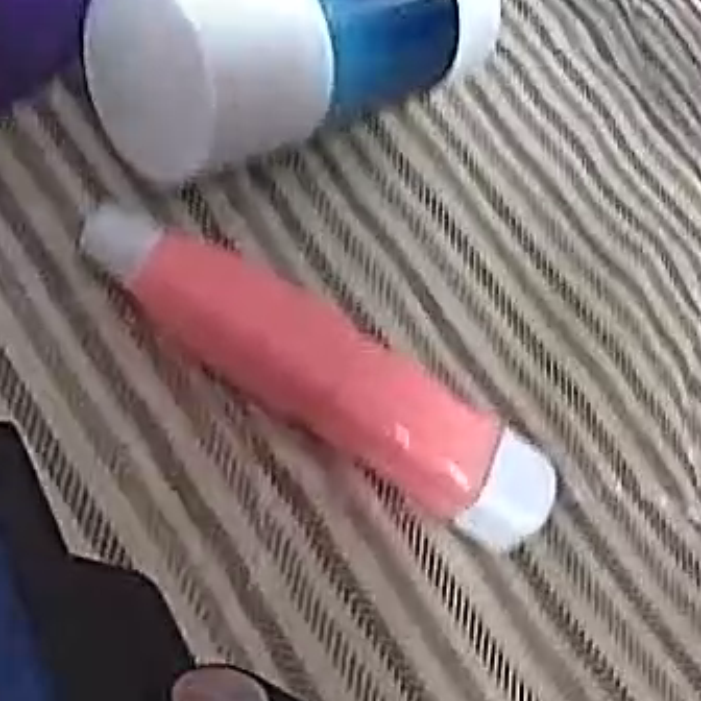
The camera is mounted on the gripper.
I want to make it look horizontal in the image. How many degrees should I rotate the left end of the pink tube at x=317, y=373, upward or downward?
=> Turn it 34 degrees down.
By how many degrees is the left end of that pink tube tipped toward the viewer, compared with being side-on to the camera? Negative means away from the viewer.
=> 7
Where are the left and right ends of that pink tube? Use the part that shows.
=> x=87, y=221 and x=543, y=526
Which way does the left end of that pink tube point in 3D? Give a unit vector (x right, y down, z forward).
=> (-0.83, -0.54, -0.13)
